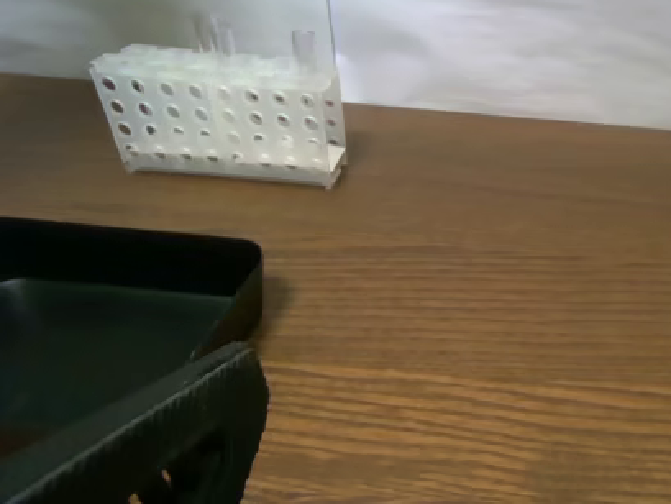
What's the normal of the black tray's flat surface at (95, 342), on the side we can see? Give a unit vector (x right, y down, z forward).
[-0.11, -0.78, -0.62]

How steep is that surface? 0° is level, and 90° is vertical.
2°

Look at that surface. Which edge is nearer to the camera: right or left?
right

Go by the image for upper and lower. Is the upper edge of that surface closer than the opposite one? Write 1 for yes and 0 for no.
0

